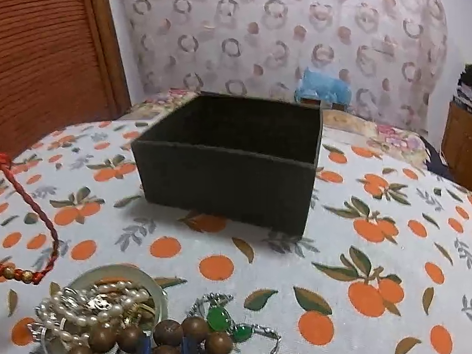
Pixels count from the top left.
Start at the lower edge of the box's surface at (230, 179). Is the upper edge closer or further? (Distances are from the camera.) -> Closer.
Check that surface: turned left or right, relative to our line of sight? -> Left.
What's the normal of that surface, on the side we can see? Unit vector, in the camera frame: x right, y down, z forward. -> x=-0.30, y=0.51, z=-0.80
